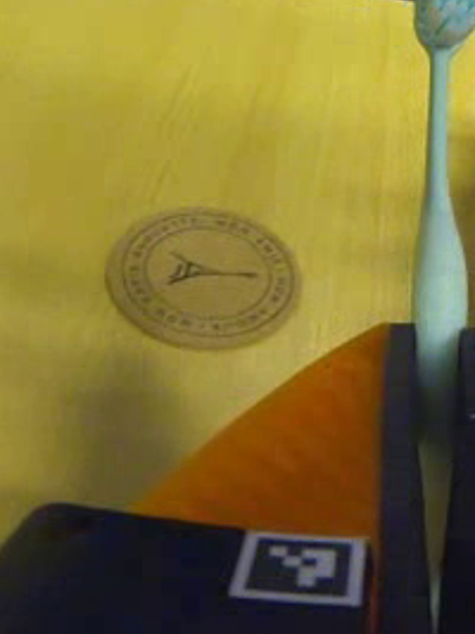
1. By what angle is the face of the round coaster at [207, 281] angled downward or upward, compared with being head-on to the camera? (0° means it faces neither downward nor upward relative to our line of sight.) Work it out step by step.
Normal (right, down, forward): (0.06, -0.51, -0.86)
Result: up by 34 degrees
